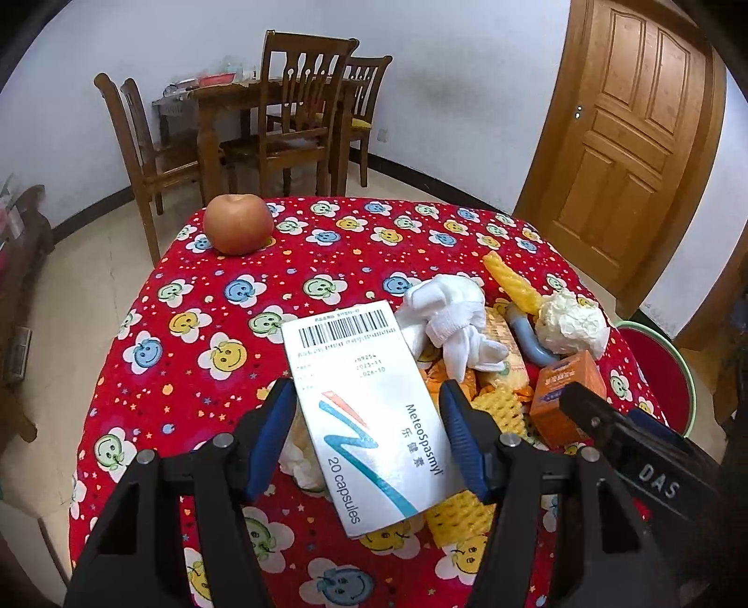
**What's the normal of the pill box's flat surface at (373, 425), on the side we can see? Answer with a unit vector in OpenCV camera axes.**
x=0.14, y=-0.55, z=-0.82

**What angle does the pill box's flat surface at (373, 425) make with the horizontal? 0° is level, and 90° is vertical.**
12 deg

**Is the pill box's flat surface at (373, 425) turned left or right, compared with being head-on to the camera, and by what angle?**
right by 8 deg

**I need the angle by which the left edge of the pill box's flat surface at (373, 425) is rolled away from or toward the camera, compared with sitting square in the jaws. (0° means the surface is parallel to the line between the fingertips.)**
toward by 7 deg

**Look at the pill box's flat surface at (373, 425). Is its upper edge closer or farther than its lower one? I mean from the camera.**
farther

